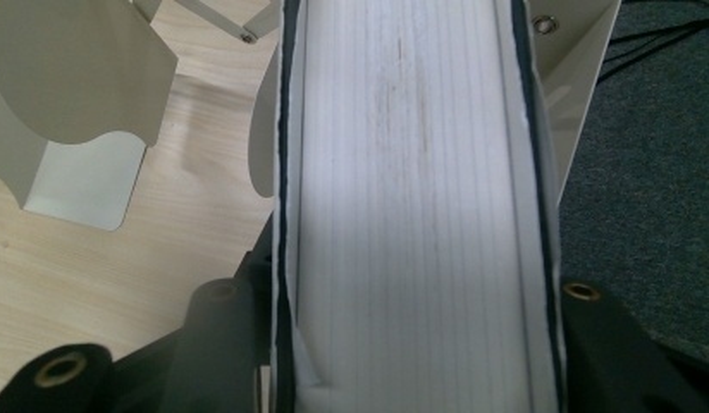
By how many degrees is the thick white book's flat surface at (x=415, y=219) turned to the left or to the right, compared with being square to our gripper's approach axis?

6° to the left

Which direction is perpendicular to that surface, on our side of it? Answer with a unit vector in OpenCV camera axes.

x=-0.06, y=-0.16, z=-0.99

